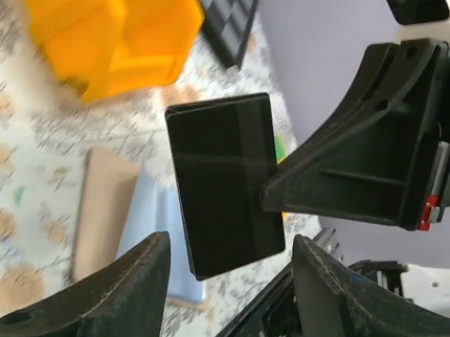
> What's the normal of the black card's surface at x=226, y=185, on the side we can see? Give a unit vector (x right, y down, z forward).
(0.33, 0.17, -0.93)
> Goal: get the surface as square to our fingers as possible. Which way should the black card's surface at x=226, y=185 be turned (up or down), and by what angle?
Turn it 36° down.
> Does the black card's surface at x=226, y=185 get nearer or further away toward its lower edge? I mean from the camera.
Further away.
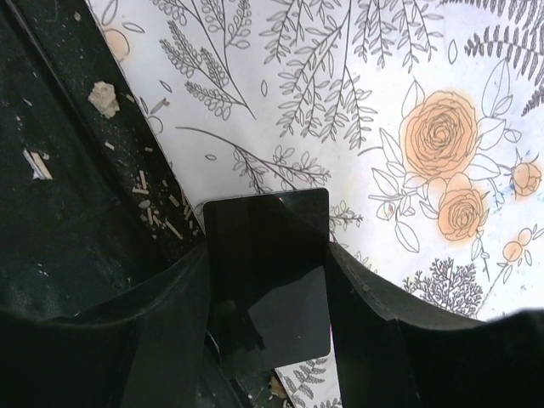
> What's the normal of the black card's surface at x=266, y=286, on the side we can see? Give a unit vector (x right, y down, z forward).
(0.18, 0.25, -0.95)
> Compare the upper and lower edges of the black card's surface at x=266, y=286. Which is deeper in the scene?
Lower.
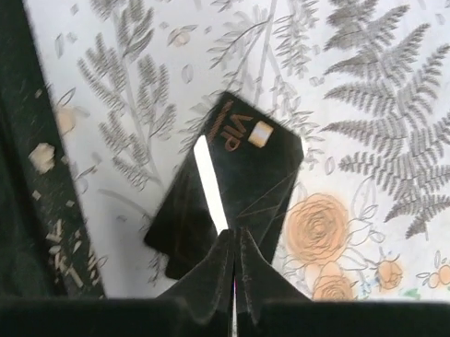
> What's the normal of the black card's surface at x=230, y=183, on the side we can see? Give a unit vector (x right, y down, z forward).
(0.26, 0.00, -0.97)
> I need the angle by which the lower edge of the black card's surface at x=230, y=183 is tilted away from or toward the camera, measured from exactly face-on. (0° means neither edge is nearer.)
2° away.
